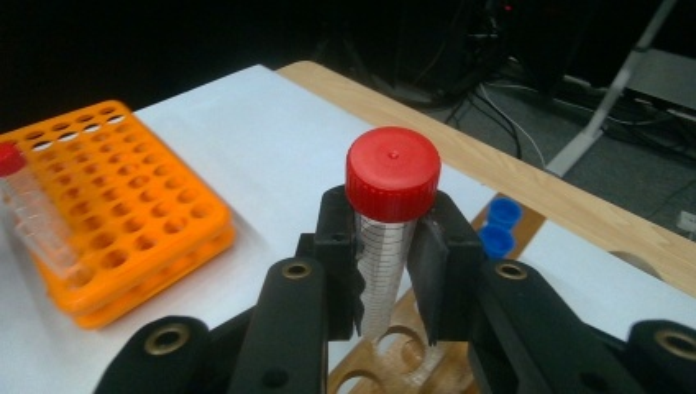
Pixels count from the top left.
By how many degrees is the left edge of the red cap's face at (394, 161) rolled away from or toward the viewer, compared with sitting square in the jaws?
2° toward the viewer

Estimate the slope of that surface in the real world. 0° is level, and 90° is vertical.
10°

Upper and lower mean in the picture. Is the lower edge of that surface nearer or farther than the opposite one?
Nearer

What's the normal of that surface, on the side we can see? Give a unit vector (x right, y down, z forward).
[0.04, -0.58, -0.82]

